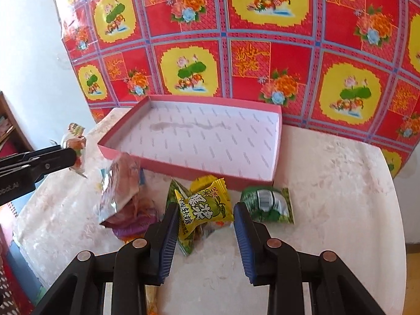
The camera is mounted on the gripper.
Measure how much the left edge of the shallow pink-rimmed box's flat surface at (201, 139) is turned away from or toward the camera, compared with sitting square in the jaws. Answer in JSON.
{"direction": "away", "degrees": 6}
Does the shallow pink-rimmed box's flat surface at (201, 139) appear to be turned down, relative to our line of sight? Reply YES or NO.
NO
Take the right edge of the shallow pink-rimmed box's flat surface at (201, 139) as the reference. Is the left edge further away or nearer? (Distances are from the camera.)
Further away
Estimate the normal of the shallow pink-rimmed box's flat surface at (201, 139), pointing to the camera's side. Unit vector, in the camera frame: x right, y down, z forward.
x=-0.09, y=-0.69, z=-0.71
